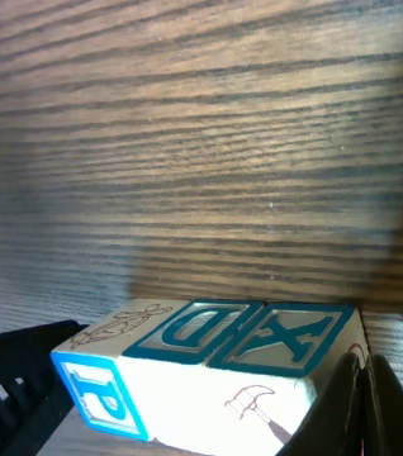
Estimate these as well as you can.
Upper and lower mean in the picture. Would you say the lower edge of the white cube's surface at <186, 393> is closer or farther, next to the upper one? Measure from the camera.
farther
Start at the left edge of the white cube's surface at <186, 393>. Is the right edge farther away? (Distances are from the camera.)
nope
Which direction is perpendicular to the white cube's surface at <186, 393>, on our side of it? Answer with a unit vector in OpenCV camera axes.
[-0.64, 0.35, -0.68]
